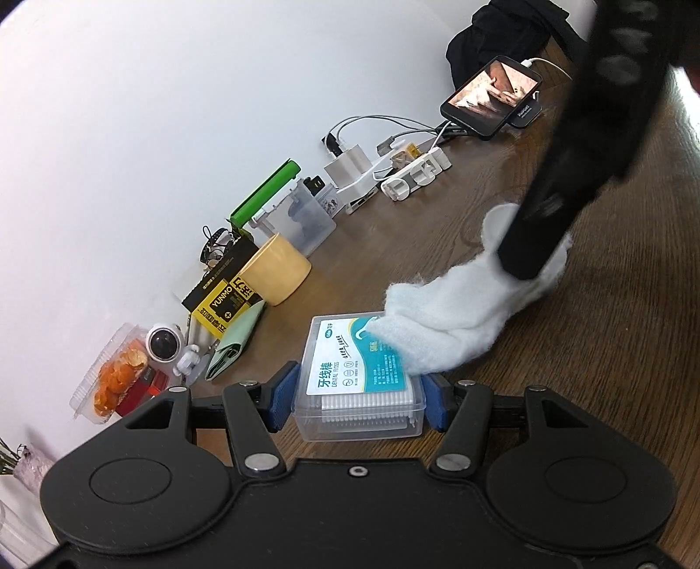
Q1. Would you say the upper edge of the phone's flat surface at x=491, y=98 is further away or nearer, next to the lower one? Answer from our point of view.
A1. further away

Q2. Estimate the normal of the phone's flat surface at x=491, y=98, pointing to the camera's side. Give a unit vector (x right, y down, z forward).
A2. x=-0.28, y=-0.20, z=-0.94

